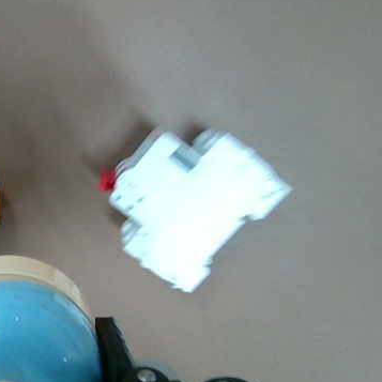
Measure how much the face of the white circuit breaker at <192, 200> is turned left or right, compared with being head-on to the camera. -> right by 11 degrees
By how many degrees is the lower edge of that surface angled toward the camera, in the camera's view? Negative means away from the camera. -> -14
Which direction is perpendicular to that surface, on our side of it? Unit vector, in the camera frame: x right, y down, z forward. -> (0.18, 0.22, -0.96)
